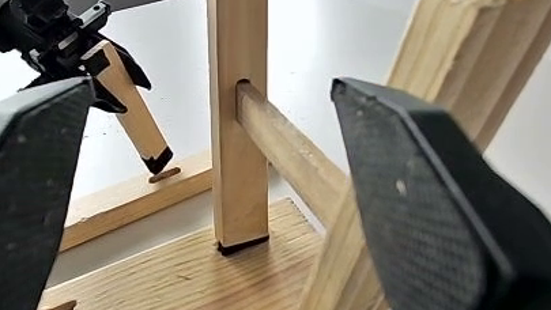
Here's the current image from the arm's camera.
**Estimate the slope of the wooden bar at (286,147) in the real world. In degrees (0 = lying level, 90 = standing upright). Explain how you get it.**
Ends: lower (344,212); upper (233,89)
Axis, upper to lower (right, down, forward): (0.48, 0.56, -0.68)
Up: (-0.05, -0.77, -0.64)
Result: 1 degree.

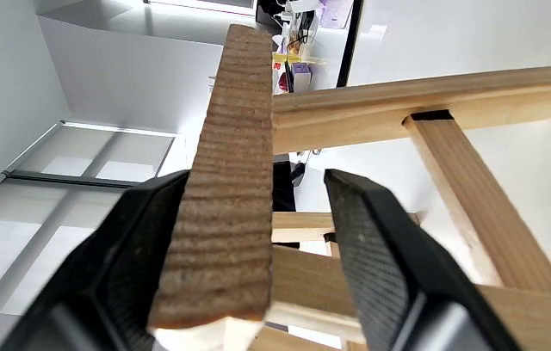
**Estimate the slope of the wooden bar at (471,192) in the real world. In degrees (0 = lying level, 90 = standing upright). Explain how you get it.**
Ends: upper (420,110); lower (533,296)
Axis, lower to upper (right, down, forward): (-0.06, -0.81, 0.58)
Up: (-0.99, -0.09, -0.13)
Result: 3 degrees.

